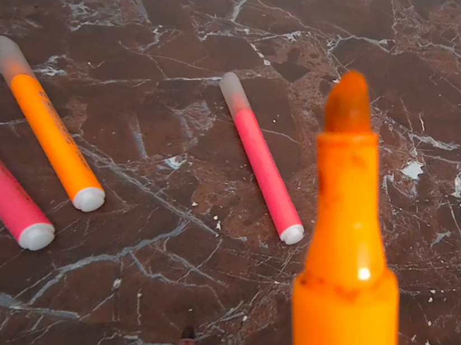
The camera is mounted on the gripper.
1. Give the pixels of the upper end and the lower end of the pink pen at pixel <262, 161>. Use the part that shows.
<225, 73> and <295, 243>
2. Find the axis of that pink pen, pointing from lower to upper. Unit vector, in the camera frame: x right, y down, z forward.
x=-0.28, y=-0.77, z=0.57
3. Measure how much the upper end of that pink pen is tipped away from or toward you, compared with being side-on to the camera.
away from me by 36°
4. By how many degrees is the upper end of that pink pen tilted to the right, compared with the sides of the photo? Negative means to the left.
-22
